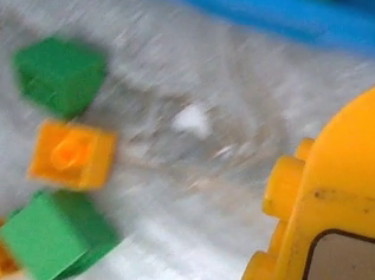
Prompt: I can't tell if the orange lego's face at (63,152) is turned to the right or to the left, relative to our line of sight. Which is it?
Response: left

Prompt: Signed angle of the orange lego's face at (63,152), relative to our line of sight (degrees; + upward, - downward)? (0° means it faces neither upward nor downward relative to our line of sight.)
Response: 2

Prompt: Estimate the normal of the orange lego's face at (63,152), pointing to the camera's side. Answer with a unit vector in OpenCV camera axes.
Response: x=-0.38, y=-0.05, z=-0.93

